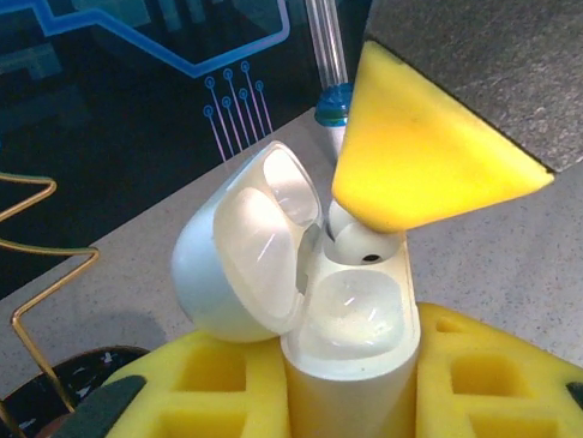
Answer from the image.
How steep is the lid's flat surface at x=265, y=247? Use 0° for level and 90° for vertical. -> 66 deg.
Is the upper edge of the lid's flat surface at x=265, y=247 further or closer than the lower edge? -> Further.
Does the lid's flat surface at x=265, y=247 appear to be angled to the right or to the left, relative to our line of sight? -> Right.
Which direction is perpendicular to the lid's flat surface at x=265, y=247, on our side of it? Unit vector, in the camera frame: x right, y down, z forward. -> x=0.79, y=-0.50, z=-0.35
